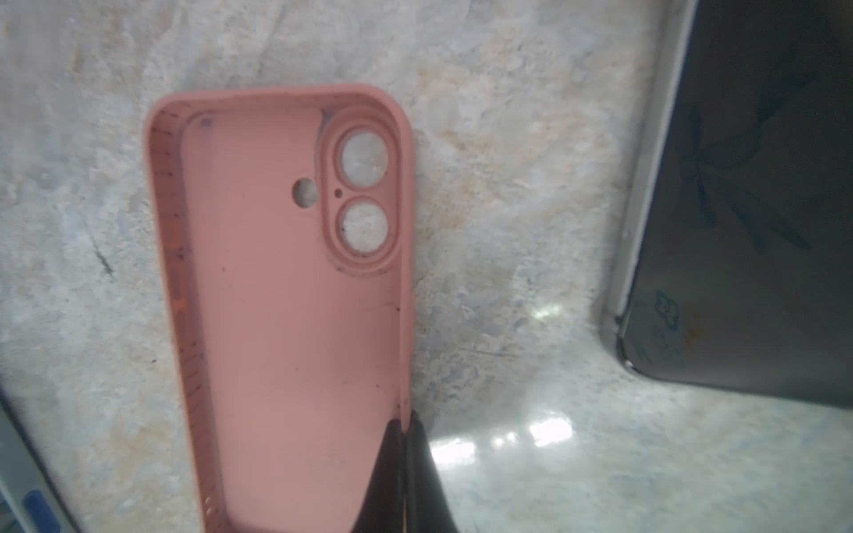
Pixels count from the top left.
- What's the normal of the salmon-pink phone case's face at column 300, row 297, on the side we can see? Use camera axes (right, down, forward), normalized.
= x=-0.09, y=0.20, z=-0.98
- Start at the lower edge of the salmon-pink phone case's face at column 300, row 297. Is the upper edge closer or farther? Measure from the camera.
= closer
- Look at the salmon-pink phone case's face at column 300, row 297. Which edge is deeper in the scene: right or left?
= the left edge
